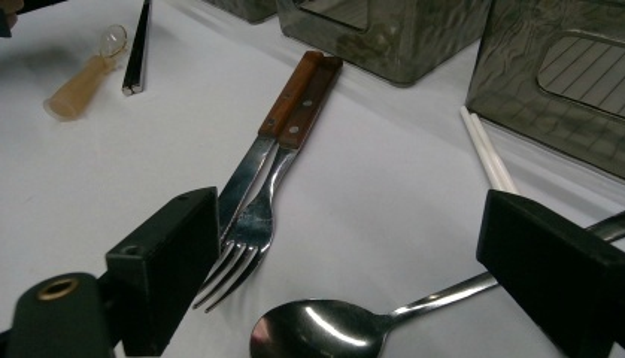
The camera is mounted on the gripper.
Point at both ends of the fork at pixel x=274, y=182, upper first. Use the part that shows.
x=333, y=55 and x=212, y=316
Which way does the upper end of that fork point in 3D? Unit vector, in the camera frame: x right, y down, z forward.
[0.30, -0.78, 0.55]
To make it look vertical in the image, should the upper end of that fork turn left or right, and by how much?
Turn it left by 25°.
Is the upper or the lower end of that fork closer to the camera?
Lower.
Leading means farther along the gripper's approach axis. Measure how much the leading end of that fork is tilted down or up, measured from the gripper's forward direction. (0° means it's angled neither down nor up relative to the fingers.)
Up by 37°.
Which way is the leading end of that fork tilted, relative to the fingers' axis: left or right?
Right.
